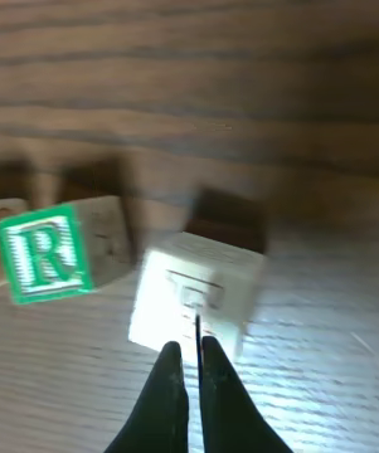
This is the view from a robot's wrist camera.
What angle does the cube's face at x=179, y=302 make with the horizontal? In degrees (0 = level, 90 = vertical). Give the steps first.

Normal (right, down, forward): x=-0.27, y=0.11, z=-0.96
Up: x=-0.29, y=0.12, z=-0.95
Result: 1°

